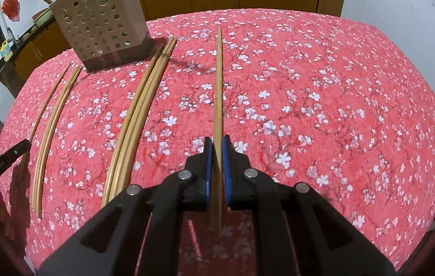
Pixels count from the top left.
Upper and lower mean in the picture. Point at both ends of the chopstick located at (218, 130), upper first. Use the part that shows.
(219, 27) and (216, 232)
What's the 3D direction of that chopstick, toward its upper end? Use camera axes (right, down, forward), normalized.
(0.01, -0.87, 0.49)
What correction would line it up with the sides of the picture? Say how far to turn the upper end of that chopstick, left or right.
Turn it left by 1°.
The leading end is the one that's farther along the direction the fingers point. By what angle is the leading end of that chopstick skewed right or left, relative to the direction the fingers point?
Right by 1°.
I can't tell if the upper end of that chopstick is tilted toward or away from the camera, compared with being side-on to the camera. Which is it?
Away from the camera.
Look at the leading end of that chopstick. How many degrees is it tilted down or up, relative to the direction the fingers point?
Up by 33°.
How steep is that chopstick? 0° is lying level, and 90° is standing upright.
2°.
